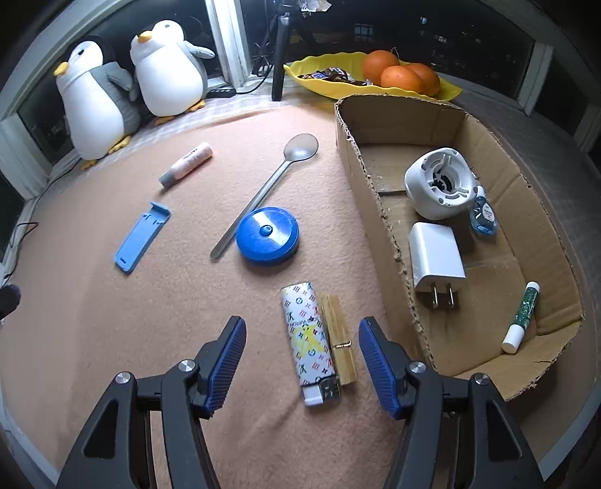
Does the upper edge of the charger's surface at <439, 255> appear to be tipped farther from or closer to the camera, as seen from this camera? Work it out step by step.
Normal (right, down, forward): (-0.10, -0.60, -0.79)
Result: Farther.
